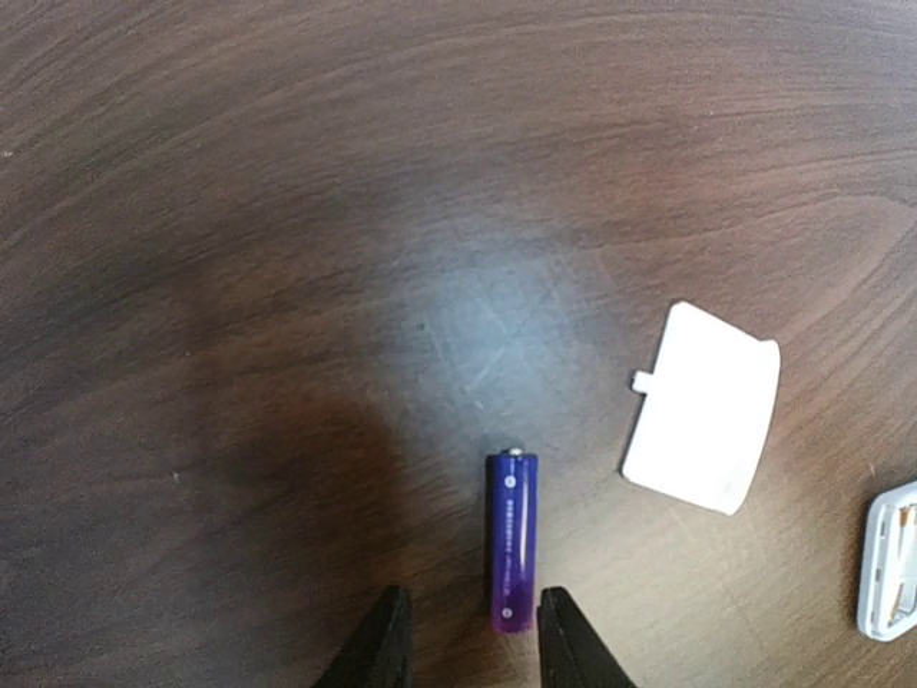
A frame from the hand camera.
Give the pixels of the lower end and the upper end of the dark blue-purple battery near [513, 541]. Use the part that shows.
[511, 633] and [514, 449]
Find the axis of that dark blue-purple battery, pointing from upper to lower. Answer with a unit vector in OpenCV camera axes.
[0.00, 1.00, -0.06]
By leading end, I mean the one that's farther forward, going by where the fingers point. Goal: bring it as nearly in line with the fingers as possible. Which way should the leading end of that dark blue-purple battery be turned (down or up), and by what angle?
turn it 64° down
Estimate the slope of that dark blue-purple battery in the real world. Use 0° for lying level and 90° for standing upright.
4°
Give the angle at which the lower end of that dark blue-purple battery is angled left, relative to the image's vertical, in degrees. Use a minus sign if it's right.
1
